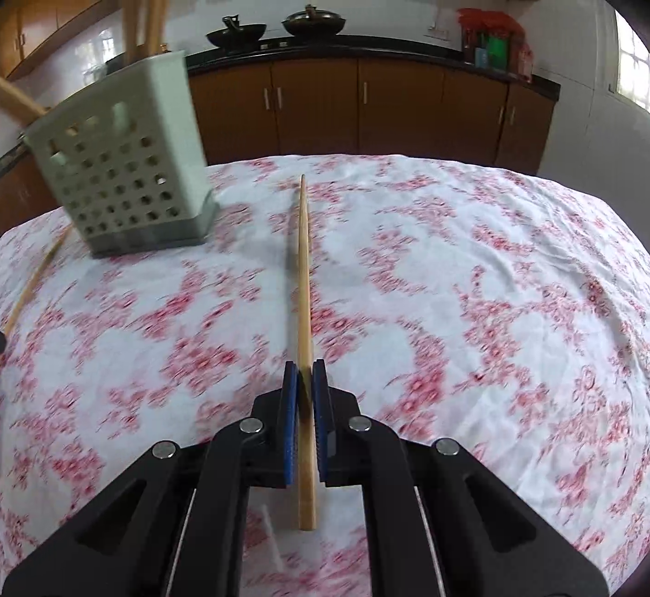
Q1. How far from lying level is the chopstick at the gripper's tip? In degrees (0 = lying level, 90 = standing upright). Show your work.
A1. Ends: lower (307, 530); upper (302, 175)
Axis, upper to lower (right, down, forward): (0.06, 0.77, -0.64)
Up: (0.00, -0.64, -0.77)
Result: 0 degrees.

